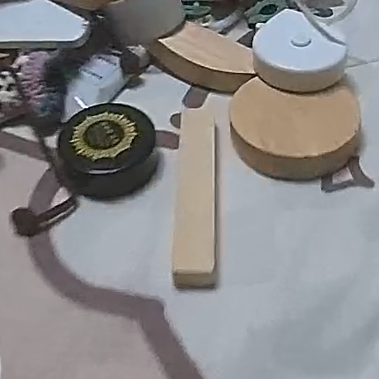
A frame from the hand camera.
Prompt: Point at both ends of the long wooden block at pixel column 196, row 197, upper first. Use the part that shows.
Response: column 199, row 107 and column 194, row 287

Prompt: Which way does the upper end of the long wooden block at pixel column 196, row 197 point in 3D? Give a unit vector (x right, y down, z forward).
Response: x=0.03, y=-0.75, z=0.66

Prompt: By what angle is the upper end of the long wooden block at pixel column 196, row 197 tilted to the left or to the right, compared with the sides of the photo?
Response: 2 deg right.

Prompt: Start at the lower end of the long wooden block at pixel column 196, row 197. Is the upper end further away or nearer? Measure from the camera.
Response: Further away.

